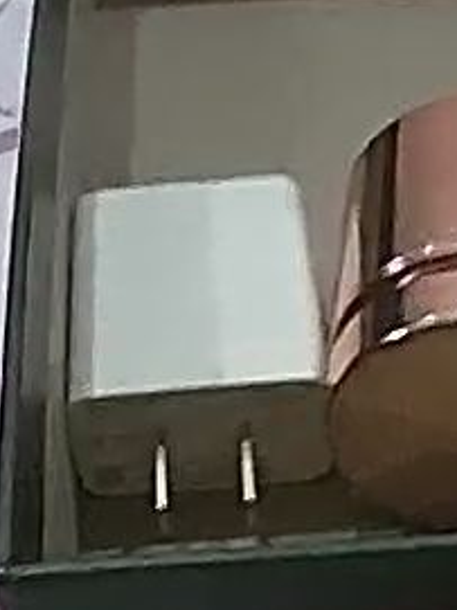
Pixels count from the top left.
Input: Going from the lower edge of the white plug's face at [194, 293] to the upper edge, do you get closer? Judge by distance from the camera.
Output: No
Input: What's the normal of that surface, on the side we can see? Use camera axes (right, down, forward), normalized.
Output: (-0.07, -0.73, -0.67)
